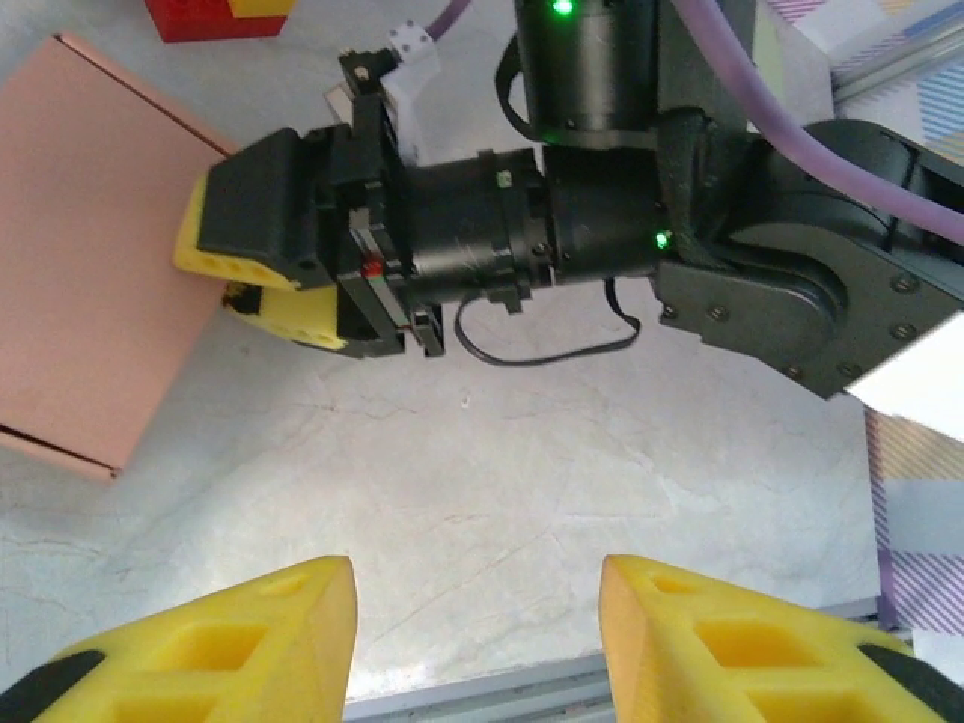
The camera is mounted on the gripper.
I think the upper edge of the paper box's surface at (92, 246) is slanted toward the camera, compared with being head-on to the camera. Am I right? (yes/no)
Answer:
no
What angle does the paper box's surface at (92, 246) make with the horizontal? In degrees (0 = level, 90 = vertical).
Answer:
5 degrees
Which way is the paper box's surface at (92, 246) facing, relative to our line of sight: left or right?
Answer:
right
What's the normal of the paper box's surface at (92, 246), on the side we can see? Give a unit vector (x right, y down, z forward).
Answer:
[0.66, -0.12, -0.75]
